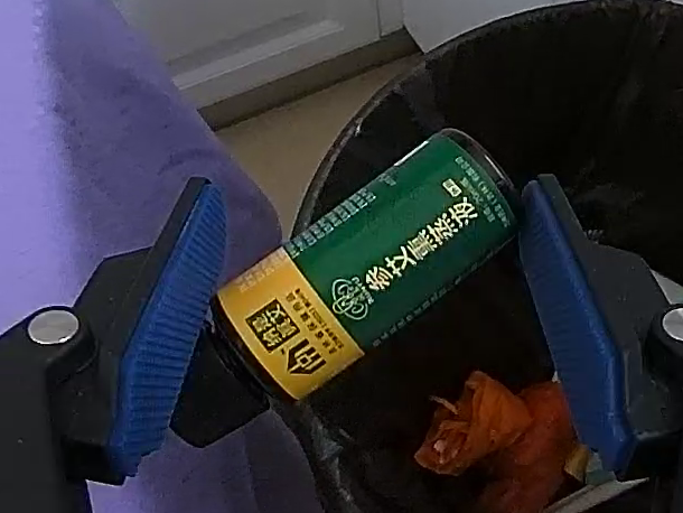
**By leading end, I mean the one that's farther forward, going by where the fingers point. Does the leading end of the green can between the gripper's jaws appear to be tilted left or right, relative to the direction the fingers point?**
Right

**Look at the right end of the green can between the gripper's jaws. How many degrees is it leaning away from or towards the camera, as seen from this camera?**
4° away

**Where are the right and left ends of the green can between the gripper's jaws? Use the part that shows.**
[491, 162] and [248, 369]

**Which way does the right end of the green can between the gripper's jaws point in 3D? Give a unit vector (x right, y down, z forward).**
[0.76, -0.65, 0.05]

